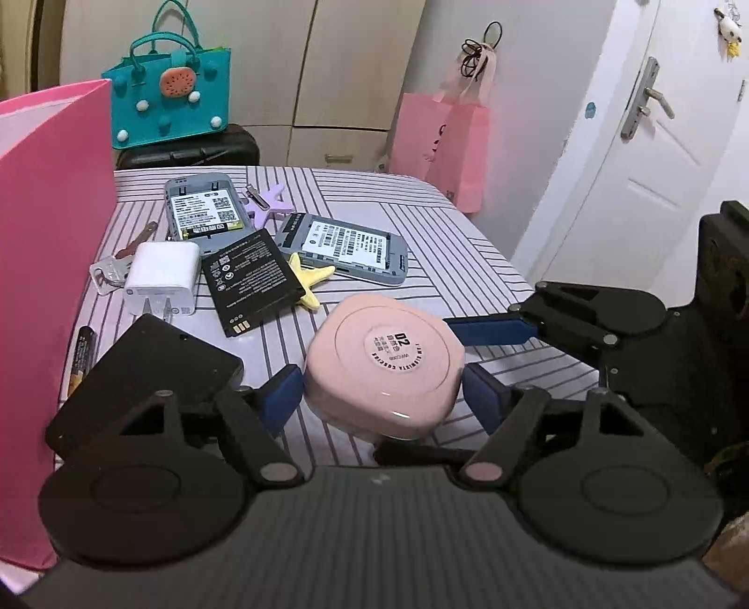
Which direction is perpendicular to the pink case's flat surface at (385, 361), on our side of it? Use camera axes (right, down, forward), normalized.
(0.18, -0.66, -0.73)
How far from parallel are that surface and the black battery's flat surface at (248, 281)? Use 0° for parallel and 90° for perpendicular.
16 degrees
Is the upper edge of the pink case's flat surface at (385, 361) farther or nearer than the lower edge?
farther
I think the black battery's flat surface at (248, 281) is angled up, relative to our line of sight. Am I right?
yes
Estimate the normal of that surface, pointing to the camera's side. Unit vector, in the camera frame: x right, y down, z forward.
(-0.07, -0.58, -0.81)
